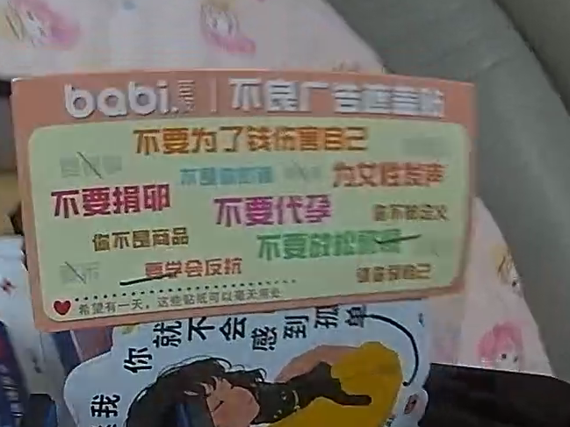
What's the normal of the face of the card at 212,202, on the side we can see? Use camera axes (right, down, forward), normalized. (0.45, 0.14, -0.88)
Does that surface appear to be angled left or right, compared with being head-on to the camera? right
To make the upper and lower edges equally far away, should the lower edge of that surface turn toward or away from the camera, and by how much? turn it 8 deg toward the camera
